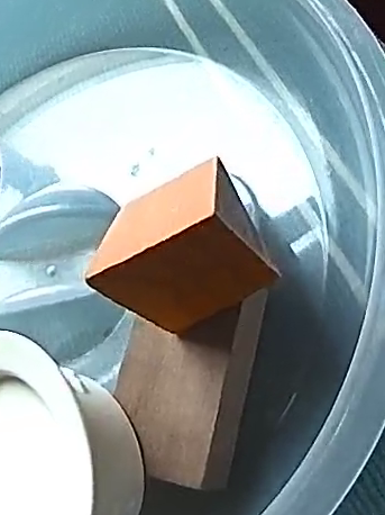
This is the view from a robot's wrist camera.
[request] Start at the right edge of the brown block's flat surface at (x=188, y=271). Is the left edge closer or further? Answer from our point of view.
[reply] Closer.
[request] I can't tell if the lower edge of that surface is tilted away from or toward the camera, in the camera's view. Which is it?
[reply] Away.
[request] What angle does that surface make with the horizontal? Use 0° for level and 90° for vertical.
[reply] 85°.
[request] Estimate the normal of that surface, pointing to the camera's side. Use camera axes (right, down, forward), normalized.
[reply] [0.23, 0.79, -0.57]
